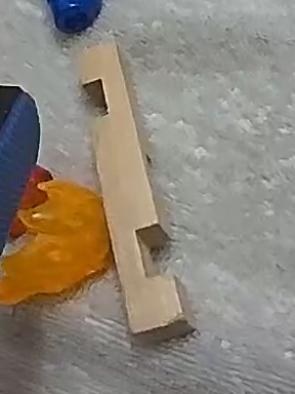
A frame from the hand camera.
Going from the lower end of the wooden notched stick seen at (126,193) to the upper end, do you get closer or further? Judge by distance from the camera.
further
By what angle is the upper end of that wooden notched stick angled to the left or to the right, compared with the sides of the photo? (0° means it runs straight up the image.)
11° to the left
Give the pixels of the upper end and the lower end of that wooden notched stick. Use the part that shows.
(99,42) and (156,341)
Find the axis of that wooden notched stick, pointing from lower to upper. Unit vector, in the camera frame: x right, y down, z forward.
(-0.17, -0.87, 0.46)
